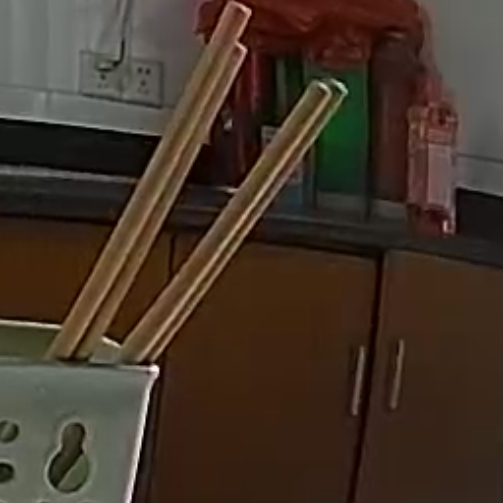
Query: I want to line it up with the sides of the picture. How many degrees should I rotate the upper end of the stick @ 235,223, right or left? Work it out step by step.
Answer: Ends: upper 334,79; lower 130,365
Result: turn it 36 degrees left
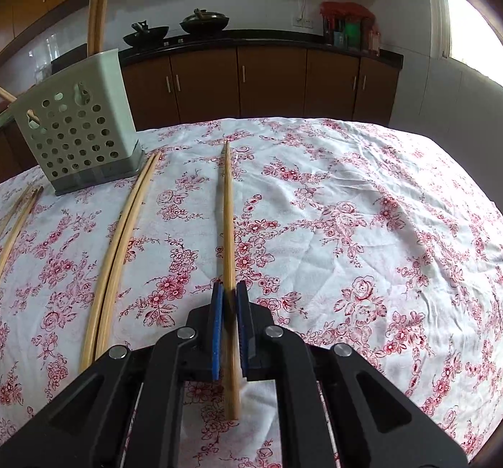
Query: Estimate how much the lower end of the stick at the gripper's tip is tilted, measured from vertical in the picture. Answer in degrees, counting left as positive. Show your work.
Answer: Ends: lower 232,419; upper 227,139
Result: -1
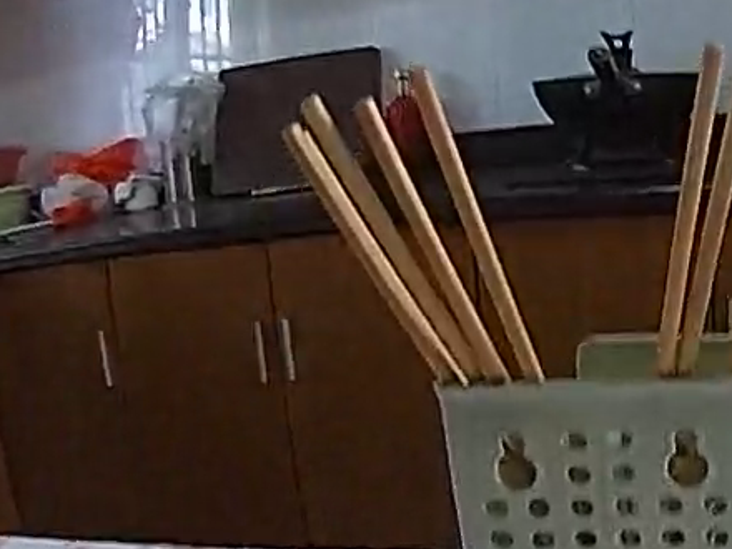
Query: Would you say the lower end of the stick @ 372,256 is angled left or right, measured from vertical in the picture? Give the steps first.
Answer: Ends: lower 457,387; upper 291,124
Result: right
